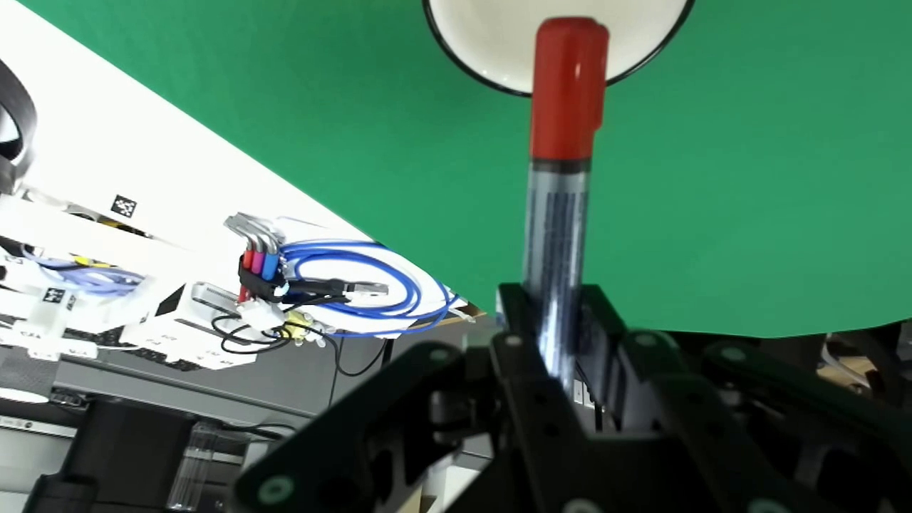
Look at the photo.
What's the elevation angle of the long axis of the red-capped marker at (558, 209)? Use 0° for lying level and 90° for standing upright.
44 deg

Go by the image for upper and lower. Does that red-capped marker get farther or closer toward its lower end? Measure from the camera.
farther

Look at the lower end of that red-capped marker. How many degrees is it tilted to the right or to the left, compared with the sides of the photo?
left by 3 deg

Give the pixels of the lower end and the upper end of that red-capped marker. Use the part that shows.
(548, 387) and (569, 18)

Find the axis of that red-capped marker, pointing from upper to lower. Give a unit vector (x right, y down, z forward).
[0.00, 0.96, 0.28]

